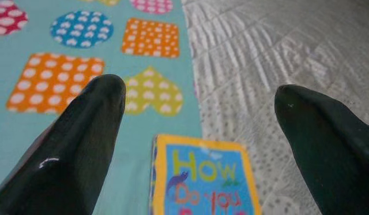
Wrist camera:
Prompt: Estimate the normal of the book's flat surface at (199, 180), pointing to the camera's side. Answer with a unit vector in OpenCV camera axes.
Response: [0.27, -0.60, -0.76]

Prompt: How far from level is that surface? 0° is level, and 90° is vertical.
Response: 2°.

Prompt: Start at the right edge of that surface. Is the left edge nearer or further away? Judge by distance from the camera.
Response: Nearer.

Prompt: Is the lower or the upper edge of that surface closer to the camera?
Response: Lower.

